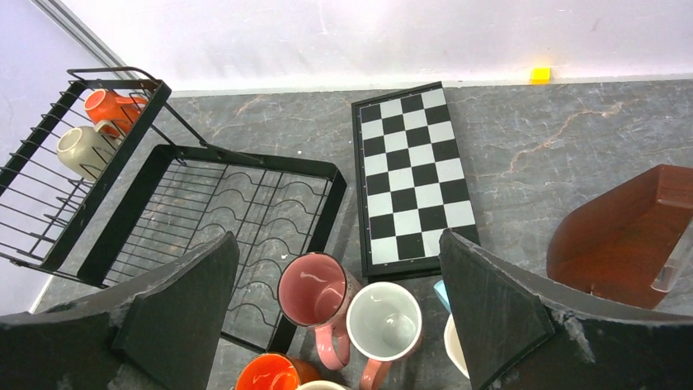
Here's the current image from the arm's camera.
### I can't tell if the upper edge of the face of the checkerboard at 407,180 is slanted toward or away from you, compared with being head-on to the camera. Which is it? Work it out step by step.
Normal (right, down, forward): (-0.29, -0.47, -0.83)
Result: away from me

